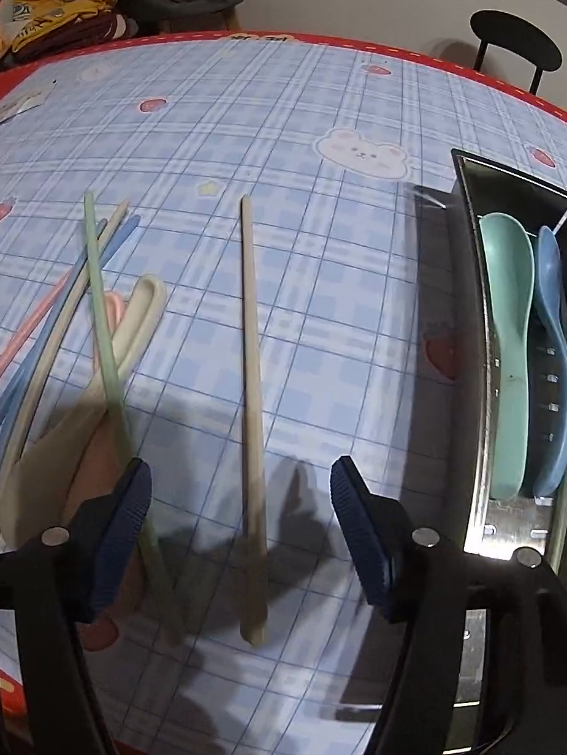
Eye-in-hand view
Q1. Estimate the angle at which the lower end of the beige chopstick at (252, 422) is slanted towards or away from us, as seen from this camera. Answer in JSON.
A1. {"direction": "towards", "degrees": 21}

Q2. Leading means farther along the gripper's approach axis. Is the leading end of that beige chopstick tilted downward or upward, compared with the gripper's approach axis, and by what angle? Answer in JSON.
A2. {"direction": "up", "degrees": 53}

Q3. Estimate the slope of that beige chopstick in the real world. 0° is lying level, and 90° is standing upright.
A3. 1°

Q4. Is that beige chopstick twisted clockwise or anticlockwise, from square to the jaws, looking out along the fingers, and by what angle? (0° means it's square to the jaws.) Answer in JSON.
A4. {"direction": "anticlockwise", "degrees": 1}

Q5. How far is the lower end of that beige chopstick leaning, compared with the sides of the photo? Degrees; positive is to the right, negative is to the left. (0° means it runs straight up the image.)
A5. 1

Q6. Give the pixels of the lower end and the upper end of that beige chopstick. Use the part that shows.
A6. (255, 646) and (245, 195)

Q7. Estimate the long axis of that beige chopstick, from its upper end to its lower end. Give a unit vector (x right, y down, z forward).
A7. (0.06, 0.93, -0.35)

